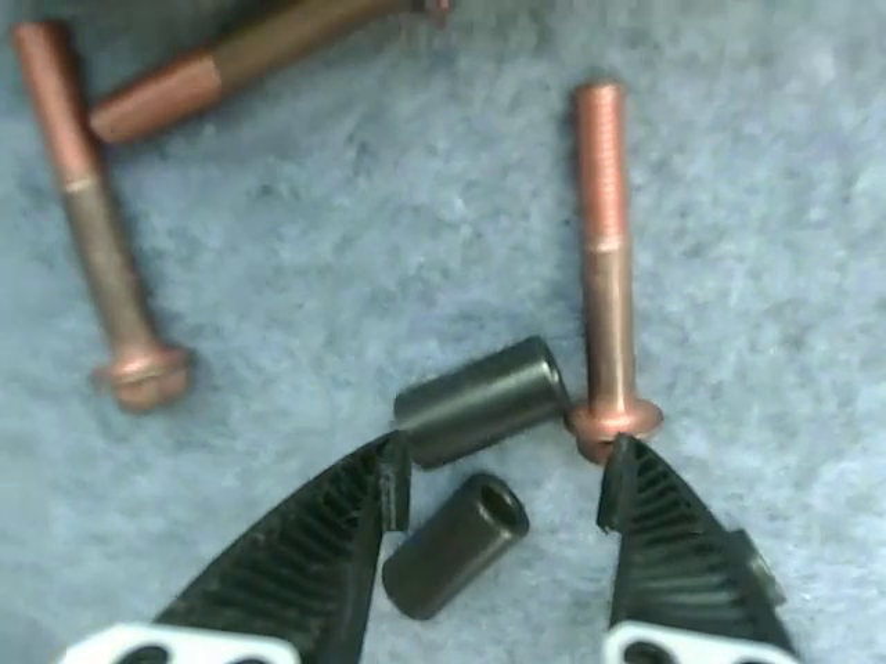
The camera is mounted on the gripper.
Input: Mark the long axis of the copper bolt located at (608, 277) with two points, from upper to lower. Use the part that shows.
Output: (599, 82) and (618, 462)
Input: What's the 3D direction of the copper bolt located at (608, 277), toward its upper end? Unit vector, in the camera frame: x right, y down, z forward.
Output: [-0.13, -0.95, -0.29]
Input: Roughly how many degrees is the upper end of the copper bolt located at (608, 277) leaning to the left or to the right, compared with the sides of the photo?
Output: 3 degrees to the left
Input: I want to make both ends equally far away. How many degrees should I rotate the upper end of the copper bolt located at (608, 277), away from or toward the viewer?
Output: turn it 15 degrees away from the viewer
